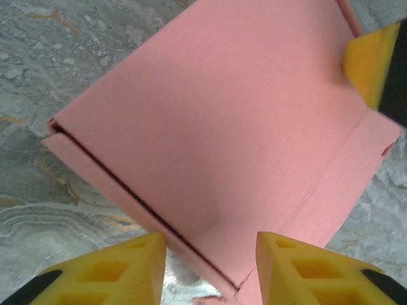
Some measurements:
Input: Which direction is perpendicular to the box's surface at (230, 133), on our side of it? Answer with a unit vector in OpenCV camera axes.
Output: x=0.39, y=0.02, z=-0.92
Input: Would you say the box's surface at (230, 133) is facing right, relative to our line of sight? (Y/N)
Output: Y
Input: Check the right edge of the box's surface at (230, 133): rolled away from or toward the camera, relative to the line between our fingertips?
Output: Away from the camera
